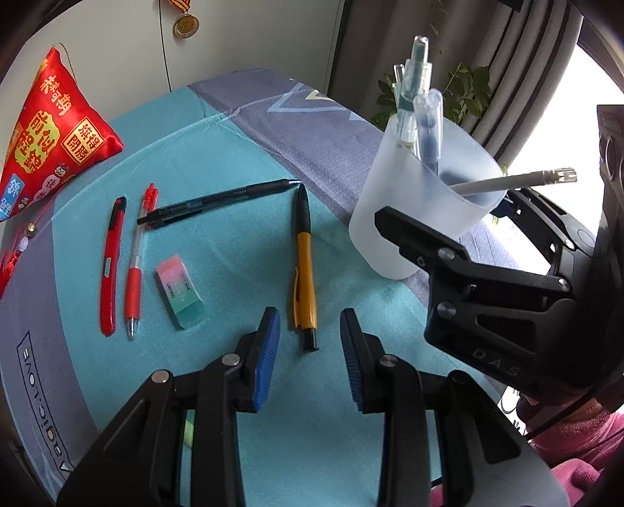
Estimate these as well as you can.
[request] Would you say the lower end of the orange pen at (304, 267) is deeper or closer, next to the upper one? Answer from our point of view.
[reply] closer
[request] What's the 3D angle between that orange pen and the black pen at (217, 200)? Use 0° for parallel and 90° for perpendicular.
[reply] 68 degrees
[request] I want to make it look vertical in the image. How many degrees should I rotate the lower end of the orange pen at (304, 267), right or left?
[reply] turn it 1 degree left
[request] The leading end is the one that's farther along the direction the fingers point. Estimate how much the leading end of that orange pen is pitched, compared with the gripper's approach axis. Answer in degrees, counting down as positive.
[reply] -45
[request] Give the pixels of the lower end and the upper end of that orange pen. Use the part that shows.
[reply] (306, 351) and (302, 184)
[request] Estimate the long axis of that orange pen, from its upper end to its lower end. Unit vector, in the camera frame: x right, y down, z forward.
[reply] (0.03, 0.86, -0.50)
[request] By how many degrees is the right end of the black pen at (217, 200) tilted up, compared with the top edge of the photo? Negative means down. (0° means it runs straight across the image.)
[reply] 15
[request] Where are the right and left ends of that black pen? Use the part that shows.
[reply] (300, 181) and (137, 225)
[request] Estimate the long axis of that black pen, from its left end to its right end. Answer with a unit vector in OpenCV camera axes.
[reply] (0.91, -0.27, 0.32)
